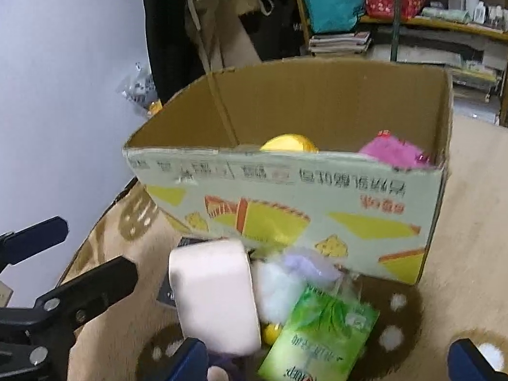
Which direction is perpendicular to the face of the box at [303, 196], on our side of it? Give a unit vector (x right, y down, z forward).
x=-0.44, y=0.71, z=-0.55

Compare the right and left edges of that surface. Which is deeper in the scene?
The left edge.

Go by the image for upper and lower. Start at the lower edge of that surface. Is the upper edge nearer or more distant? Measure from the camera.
Nearer.

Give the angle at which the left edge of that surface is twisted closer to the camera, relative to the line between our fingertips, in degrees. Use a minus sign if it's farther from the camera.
-18

